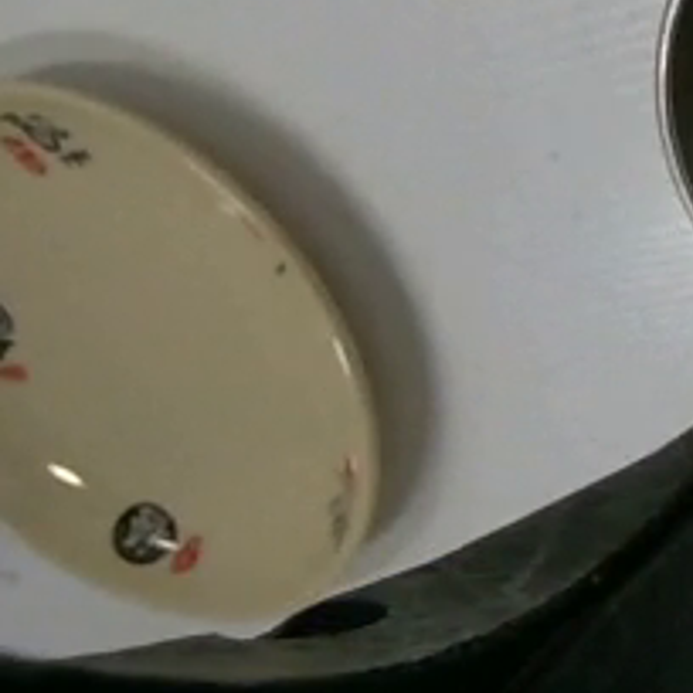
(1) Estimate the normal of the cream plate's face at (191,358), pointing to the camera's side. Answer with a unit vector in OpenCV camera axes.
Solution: x=-0.64, y=0.42, z=-0.64
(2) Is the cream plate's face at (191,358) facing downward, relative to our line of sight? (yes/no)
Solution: Yes
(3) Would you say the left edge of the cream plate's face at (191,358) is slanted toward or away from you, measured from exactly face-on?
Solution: Away
